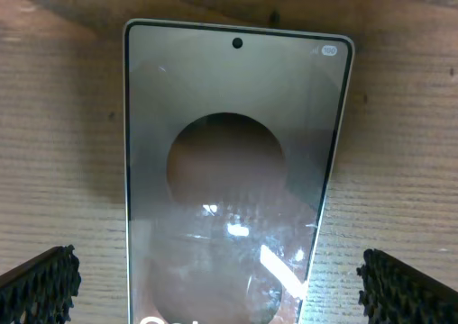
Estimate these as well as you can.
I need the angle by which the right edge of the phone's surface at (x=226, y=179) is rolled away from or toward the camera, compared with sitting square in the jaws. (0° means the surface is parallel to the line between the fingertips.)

Toward by 2°.

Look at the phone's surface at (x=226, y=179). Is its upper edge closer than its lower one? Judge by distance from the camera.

Yep.

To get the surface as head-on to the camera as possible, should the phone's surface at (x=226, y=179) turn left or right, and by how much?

Turn it right by 2°.

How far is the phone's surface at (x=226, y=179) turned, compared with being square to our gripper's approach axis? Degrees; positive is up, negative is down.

8

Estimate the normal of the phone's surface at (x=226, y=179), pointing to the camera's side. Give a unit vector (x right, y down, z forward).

x=-0.02, y=0.32, z=-0.95

